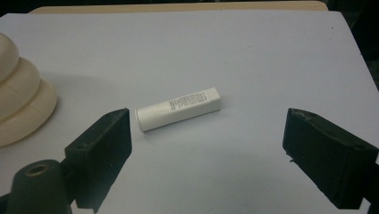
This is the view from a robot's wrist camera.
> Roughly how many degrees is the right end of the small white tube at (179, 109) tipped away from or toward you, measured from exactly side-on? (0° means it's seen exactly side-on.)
5° away.
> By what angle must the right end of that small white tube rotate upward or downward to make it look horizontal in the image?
Turn it 15° down.
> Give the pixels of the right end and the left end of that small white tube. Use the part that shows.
(220, 97) and (137, 120)
